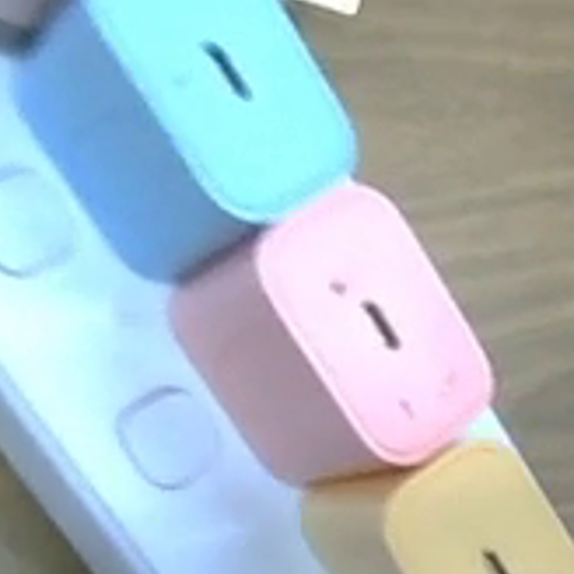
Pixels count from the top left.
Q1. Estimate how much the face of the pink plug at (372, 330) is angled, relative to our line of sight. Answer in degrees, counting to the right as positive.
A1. 27

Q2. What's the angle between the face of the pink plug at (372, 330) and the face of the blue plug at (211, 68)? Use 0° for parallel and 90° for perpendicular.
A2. 1 degree.

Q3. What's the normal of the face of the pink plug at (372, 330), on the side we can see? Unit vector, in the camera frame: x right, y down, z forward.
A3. (0.39, -0.21, -0.90)

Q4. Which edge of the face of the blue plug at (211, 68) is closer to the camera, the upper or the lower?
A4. Lower.

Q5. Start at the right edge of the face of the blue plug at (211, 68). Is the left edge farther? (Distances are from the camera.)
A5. No.

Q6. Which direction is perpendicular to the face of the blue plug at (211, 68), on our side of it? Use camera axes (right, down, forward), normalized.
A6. (0.38, -0.22, -0.90)

